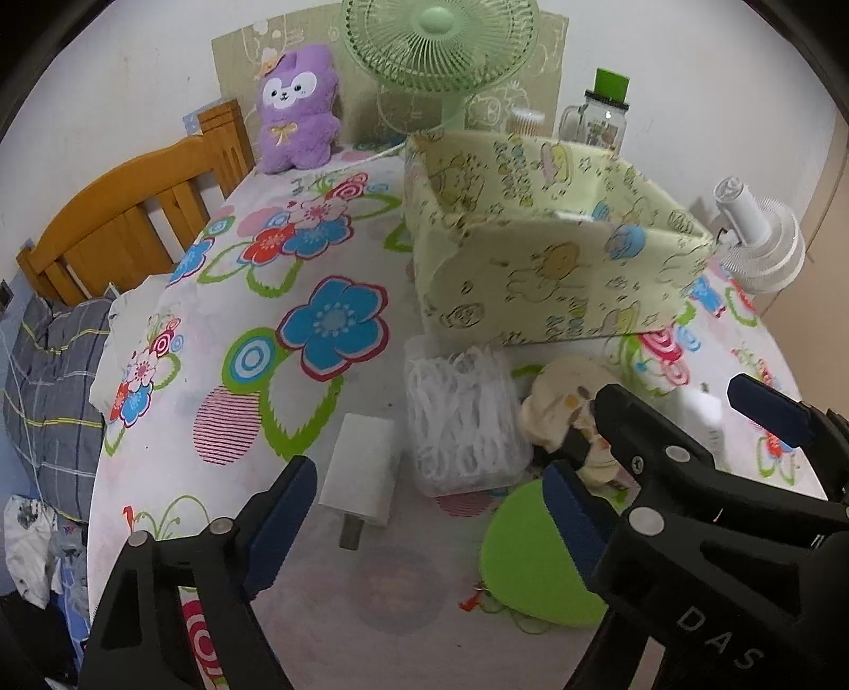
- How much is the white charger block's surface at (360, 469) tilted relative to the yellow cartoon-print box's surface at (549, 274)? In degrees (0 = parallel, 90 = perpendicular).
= 87°.
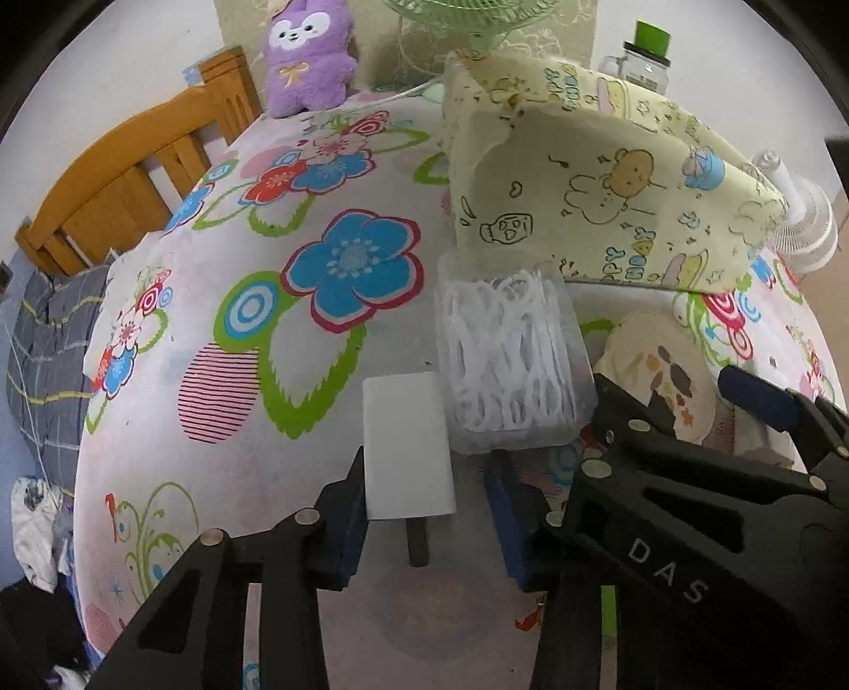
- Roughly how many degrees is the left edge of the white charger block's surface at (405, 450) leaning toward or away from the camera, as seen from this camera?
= Away by 8°.
